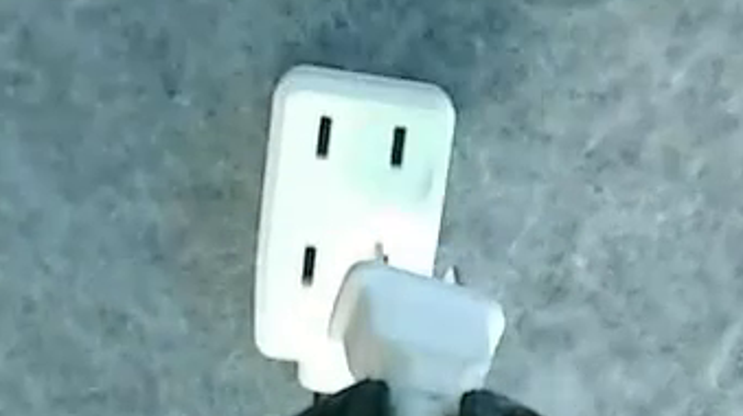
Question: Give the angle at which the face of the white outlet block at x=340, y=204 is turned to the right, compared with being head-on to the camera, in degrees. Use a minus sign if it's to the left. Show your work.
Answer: Normal (right, down, forward): [0.04, 0.18, -0.98]
Result: 1

